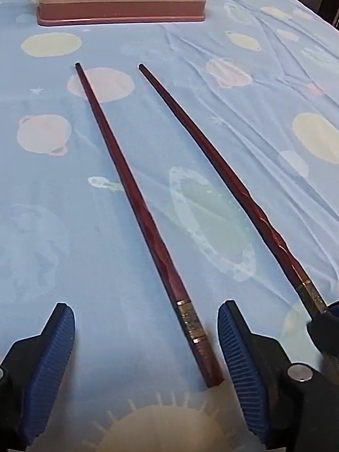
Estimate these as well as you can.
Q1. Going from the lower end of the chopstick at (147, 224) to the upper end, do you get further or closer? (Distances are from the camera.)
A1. further

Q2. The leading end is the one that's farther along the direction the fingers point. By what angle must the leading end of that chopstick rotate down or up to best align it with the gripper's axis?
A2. turn it 43 degrees down

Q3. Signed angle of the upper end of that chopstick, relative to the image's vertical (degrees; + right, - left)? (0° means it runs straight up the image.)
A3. -24

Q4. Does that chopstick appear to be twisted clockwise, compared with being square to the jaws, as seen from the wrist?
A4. no

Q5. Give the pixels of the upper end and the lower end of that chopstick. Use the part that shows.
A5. (76, 63) and (217, 385)

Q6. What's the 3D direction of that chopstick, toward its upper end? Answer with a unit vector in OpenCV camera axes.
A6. [-0.38, -0.81, 0.45]

